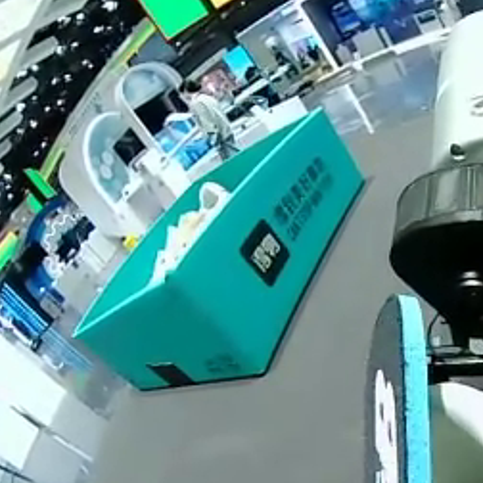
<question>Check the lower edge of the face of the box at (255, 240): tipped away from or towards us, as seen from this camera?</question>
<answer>towards us</answer>
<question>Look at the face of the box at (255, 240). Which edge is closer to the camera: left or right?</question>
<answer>the left edge</answer>
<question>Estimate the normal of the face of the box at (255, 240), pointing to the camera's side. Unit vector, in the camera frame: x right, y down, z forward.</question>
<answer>[0.64, -0.26, -0.73]</answer>
